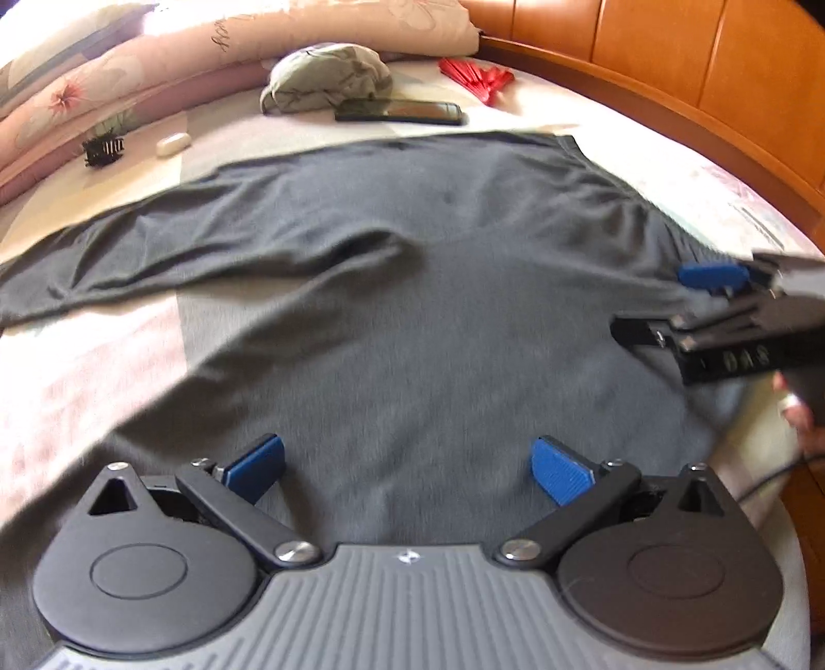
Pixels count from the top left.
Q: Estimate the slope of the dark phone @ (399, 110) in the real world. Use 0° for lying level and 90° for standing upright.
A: 3 deg
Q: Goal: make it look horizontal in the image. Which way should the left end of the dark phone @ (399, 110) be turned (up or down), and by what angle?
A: turn it 2 deg down
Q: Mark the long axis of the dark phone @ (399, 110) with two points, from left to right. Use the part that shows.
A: (334, 110) and (463, 115)
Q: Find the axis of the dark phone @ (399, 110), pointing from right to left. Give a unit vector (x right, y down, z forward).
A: [-1.00, -0.04, -0.05]
